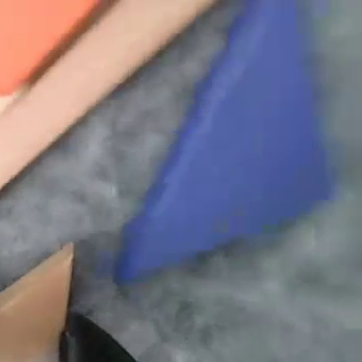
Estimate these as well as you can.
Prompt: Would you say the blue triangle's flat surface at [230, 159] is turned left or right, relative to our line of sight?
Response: right

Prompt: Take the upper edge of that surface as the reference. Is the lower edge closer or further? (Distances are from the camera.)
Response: further

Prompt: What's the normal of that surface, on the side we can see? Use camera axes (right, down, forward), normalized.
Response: (0.29, 0.38, -0.88)

